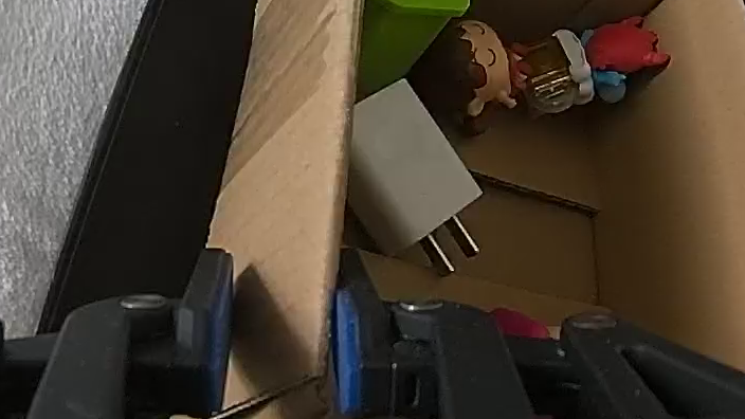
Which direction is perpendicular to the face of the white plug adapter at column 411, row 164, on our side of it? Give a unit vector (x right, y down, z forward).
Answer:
x=0.41, y=-0.27, z=-0.87
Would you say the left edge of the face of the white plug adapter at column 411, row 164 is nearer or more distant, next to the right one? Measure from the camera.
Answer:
nearer
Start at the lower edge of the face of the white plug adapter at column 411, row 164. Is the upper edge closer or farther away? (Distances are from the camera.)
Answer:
farther away
